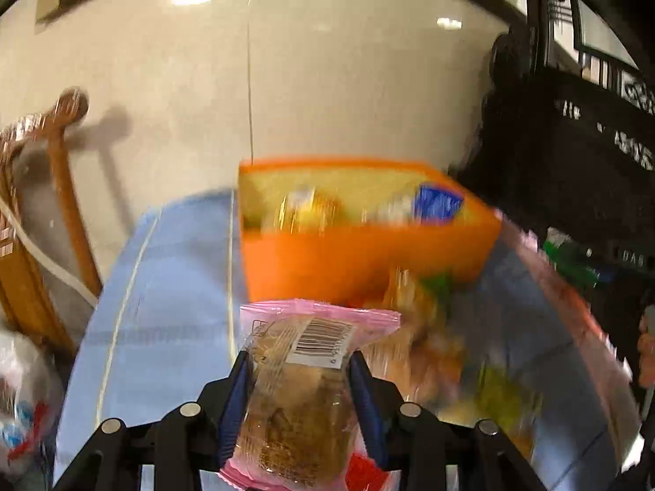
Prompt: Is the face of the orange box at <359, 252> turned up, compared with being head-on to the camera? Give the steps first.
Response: Normal (right, down, forward): x=0.28, y=0.58, z=-0.77
Result: No.

